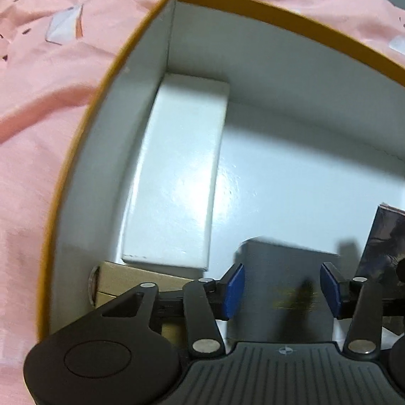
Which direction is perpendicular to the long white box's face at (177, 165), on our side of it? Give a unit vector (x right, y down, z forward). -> [0.12, -0.28, -0.95]
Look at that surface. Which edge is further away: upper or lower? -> upper
